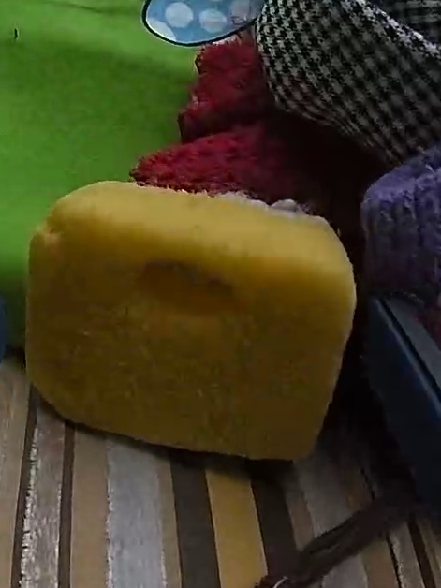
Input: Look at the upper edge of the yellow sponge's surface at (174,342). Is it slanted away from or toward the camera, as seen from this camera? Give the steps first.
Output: Normal (right, down, forward): x=-0.12, y=0.43, z=-0.90
Result: toward
